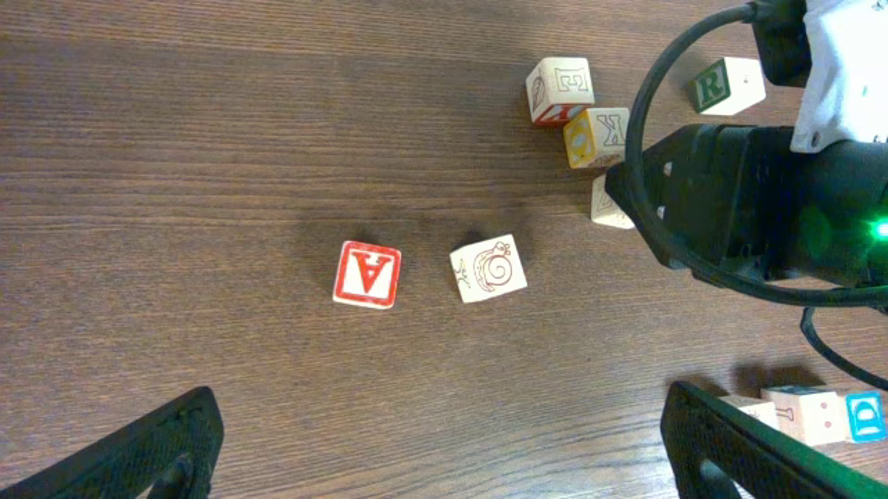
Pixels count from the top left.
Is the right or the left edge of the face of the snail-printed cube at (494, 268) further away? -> The right edge.
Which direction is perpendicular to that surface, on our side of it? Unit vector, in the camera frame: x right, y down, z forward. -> x=0.22, y=-0.14, z=-0.97
